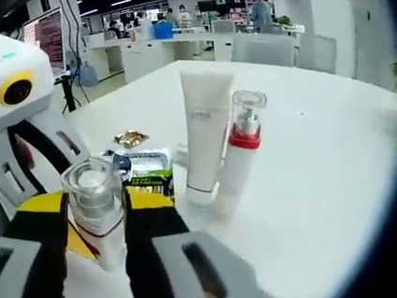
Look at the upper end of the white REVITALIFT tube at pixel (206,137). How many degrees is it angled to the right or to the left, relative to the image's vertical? 3° right
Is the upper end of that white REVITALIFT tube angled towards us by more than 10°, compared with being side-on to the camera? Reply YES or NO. YES
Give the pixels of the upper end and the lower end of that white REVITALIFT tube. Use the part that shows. (205,70) and (197,204)
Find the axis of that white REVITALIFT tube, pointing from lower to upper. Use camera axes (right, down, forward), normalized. x=0.03, y=-0.85, z=-0.52
